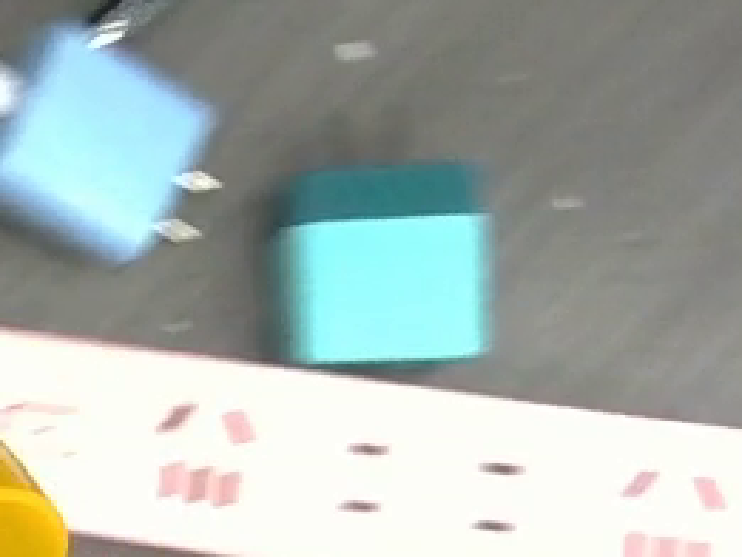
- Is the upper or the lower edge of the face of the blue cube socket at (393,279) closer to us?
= the lower edge
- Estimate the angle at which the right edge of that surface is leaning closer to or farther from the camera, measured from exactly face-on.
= farther from the camera by 19 degrees
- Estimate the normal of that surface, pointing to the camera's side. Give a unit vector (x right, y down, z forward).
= (0.31, -0.15, -0.94)
